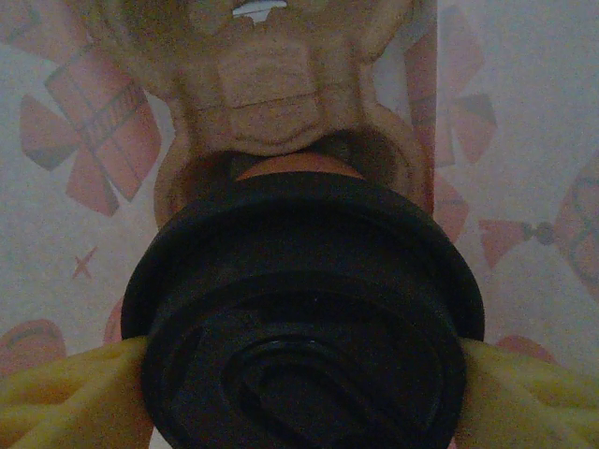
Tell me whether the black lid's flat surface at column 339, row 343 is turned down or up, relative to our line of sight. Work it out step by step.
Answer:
Normal (right, down, forward): x=0.00, y=0.32, z=-0.95
Result: down
